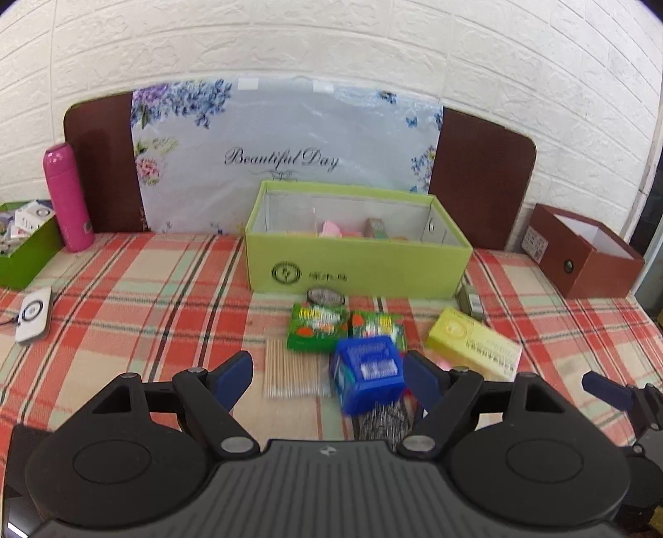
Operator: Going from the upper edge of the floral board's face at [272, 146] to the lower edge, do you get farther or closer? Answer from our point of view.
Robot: farther
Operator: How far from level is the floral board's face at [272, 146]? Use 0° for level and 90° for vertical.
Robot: 87 degrees
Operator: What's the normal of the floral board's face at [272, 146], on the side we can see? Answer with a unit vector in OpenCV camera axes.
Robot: [0.08, 0.58, -0.81]
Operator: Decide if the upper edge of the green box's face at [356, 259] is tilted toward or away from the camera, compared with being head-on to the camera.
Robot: toward
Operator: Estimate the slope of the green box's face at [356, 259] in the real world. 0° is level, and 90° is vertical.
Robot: 89 degrees
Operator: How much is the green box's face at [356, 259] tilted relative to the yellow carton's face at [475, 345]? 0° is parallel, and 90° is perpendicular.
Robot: 89 degrees
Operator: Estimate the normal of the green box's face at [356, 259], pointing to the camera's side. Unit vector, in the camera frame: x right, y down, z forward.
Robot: [0.05, 0.63, -0.78]
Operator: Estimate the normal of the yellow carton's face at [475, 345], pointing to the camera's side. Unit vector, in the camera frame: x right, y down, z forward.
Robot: [0.10, -0.79, -0.61]
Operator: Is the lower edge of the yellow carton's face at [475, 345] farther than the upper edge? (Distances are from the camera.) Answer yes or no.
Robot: no
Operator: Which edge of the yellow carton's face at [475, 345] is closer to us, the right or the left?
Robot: left
